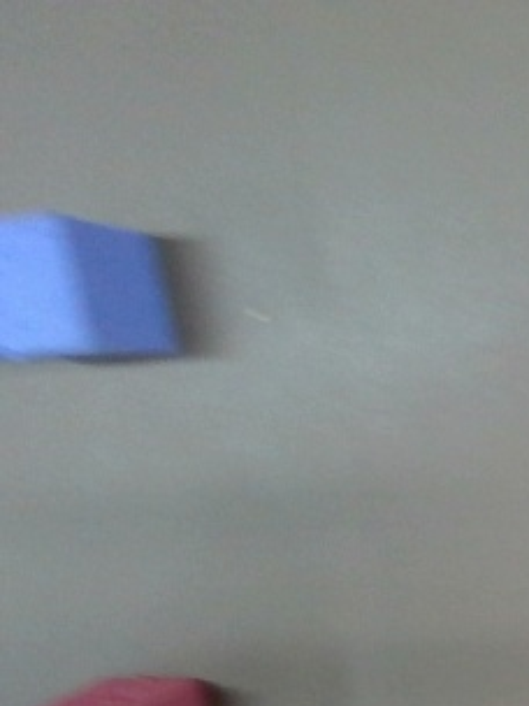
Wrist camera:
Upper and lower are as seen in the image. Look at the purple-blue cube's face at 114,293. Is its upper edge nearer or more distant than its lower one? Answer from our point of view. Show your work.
Normal (right, down, forward): (0.85, -0.12, -0.51)
Result: more distant
